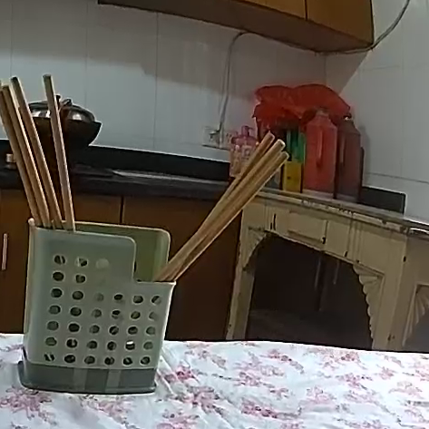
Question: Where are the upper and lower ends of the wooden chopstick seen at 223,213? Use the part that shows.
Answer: 282,142 and 162,284

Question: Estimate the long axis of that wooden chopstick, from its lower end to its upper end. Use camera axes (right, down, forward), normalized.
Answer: x=0.66, y=-0.75, z=-0.09

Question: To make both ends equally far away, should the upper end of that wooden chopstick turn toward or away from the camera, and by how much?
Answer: turn it 4° away from the camera

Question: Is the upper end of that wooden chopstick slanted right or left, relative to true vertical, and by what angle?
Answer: 33° right

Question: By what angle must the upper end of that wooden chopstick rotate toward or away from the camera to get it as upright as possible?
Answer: turn it 1° away from the camera

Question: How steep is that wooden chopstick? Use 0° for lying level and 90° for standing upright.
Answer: 57°

